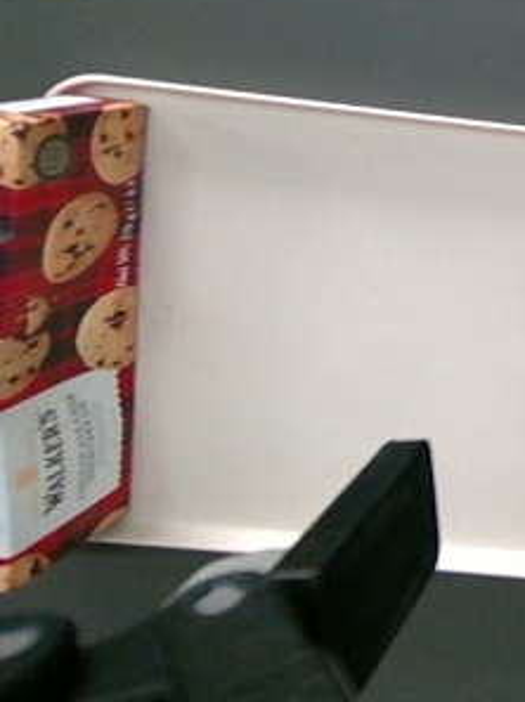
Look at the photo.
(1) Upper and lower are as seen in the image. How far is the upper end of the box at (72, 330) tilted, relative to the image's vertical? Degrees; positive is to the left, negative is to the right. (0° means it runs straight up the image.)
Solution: 1
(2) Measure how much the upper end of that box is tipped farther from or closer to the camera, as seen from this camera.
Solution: closer by 23°
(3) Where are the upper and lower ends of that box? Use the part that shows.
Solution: (66, 101) and (75, 573)
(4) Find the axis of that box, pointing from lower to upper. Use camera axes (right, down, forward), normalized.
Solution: (-0.03, -0.91, -0.41)
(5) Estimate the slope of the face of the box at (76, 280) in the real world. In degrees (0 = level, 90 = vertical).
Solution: 82°
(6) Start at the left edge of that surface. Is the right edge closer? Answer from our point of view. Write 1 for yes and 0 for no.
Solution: 0
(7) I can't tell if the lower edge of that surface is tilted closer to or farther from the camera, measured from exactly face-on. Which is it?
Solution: farther
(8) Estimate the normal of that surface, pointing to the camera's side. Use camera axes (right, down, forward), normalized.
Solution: (0.85, 0.21, -0.48)
